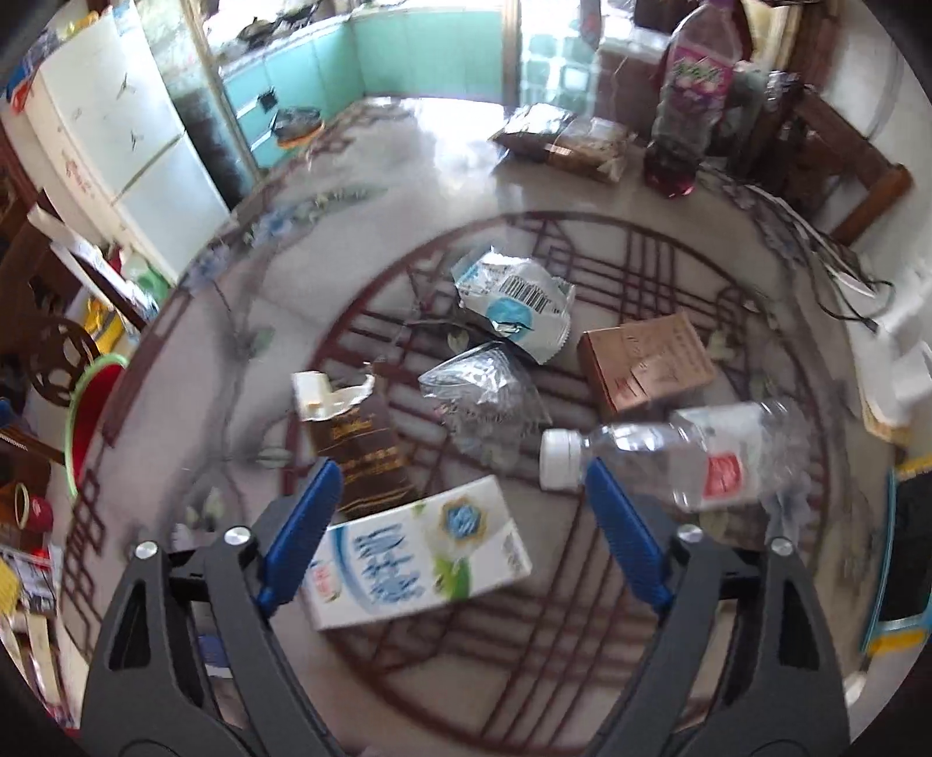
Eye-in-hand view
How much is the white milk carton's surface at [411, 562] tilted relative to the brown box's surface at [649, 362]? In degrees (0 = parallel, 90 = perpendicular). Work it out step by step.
Normal (right, down, forward): x=-0.06, y=-0.42, z=-0.91
Other normal: x=-0.03, y=-0.40, z=-0.91
Result: 2°.
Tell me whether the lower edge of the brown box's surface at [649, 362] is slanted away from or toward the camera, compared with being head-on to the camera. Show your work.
Normal (right, down, forward): x=-0.03, y=-0.40, z=-0.91
Result: Toward the camera.
